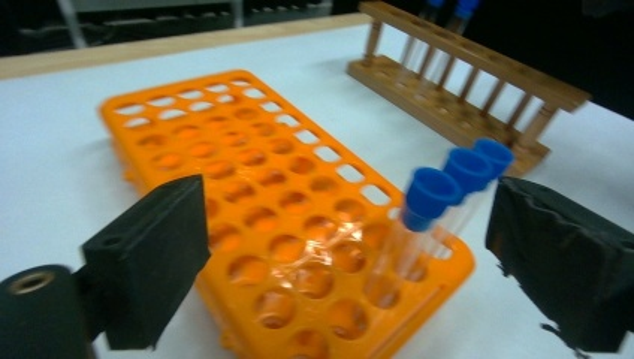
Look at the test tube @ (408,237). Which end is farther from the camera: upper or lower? the lower end
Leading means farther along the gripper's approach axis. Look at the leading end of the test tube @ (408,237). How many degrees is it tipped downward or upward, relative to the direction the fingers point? 62 degrees downward
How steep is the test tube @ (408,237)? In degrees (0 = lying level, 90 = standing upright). 87 degrees
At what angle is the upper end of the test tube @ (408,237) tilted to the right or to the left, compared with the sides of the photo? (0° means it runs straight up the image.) 27 degrees to the right
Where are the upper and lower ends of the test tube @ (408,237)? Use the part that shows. (441,171) and (373,304)
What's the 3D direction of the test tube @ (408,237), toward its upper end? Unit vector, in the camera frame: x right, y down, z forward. [0.09, -0.70, -0.71]
